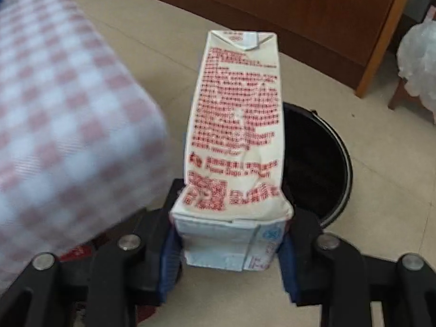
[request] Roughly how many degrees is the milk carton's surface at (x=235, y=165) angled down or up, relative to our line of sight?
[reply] 36° up
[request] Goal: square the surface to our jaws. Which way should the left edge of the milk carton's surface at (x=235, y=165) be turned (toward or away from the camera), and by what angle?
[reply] 0°
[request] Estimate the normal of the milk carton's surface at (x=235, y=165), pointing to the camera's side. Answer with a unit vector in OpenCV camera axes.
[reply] x=-0.01, y=-0.60, z=-0.80
